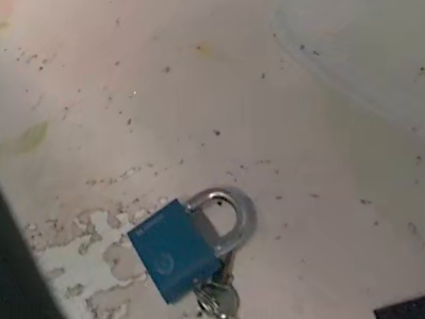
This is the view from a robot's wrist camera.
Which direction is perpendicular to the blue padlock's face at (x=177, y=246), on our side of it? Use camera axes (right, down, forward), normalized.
(-0.28, -0.57, -0.77)

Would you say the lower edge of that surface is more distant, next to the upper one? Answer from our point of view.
Nope.

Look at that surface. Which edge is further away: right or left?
The left edge.

